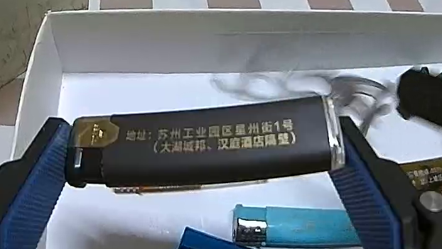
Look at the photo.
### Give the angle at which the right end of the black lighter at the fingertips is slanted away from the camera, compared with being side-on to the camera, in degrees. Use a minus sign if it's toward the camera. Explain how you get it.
Ends: right <341, 131>; left <64, 156>
Axis, left to right (right, down, forward): (0.99, -0.10, -0.05)
Result: -6

